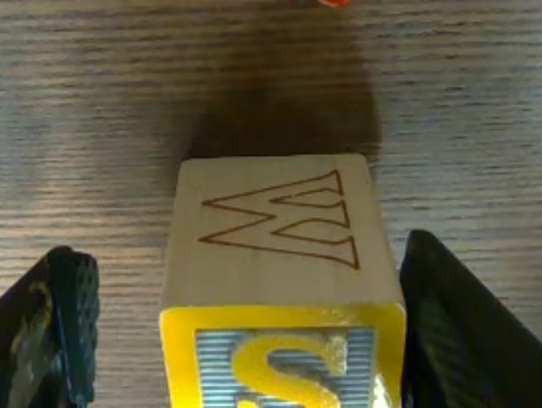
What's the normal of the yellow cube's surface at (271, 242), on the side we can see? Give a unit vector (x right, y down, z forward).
(-0.01, -0.73, -0.69)
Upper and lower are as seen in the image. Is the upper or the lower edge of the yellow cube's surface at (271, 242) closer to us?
the lower edge
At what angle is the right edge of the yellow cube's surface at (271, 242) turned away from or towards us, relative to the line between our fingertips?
towards us by 4°
